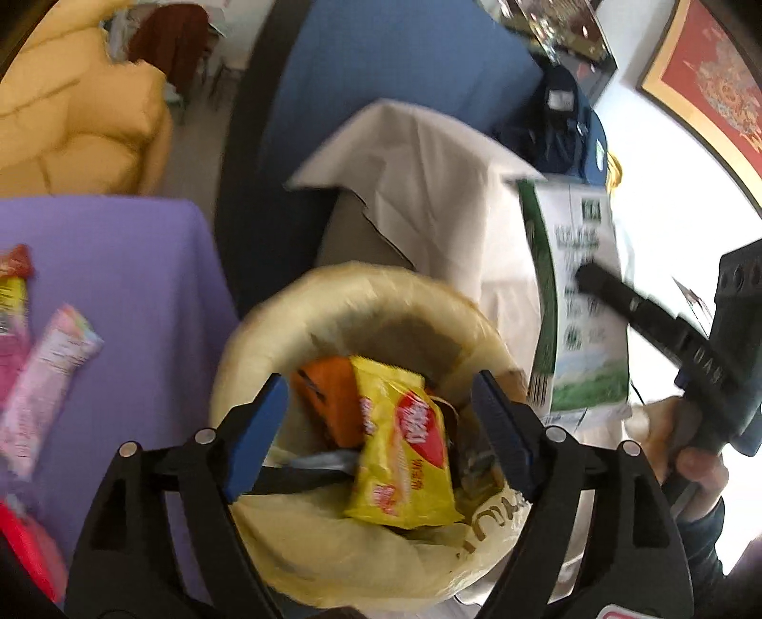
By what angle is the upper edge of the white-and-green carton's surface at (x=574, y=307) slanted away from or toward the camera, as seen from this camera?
Away by 5°

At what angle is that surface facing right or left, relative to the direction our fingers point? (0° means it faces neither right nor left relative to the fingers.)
Left by 16°

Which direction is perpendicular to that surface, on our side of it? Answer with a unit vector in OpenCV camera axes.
x=-0.24, y=-0.07, z=-0.97

